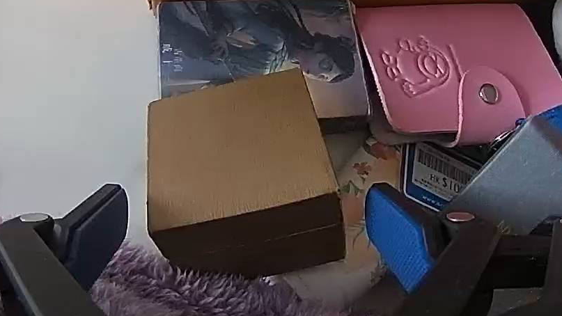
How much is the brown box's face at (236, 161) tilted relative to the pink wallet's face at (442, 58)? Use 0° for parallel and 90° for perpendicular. 20°.
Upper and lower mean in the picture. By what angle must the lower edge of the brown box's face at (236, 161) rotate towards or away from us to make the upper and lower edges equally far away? Turn it away from us by 37°.
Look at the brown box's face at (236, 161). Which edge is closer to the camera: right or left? Right.
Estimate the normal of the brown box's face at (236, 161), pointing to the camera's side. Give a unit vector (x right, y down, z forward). [-0.14, -0.59, -0.80]
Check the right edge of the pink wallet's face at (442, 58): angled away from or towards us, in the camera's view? Away.
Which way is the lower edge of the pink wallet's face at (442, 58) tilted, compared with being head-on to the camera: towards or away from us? Towards.
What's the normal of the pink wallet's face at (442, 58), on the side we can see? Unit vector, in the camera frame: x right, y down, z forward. [0.16, -0.41, -0.90]
